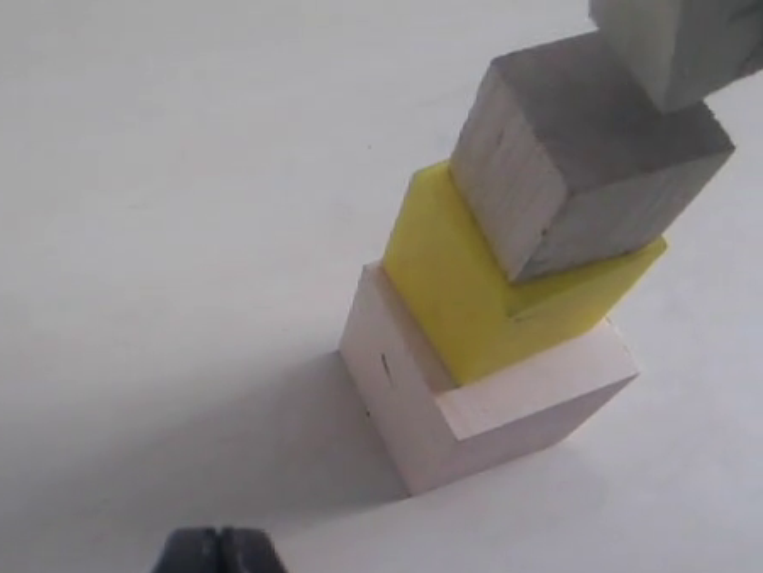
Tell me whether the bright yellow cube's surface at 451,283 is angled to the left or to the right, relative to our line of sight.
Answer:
to the left
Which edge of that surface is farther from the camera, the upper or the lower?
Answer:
the lower edge
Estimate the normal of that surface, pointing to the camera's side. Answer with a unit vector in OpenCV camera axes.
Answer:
(-0.85, 0.35, -0.39)
